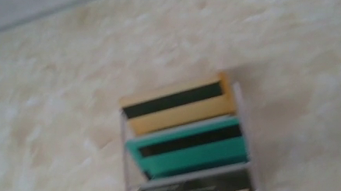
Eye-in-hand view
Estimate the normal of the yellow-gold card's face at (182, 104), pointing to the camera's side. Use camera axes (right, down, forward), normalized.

(-0.14, 0.37, -0.92)

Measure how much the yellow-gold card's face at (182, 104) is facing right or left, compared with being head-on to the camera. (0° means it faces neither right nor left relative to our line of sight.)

left by 7 degrees

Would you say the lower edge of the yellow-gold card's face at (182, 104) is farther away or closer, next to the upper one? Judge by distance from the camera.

farther away

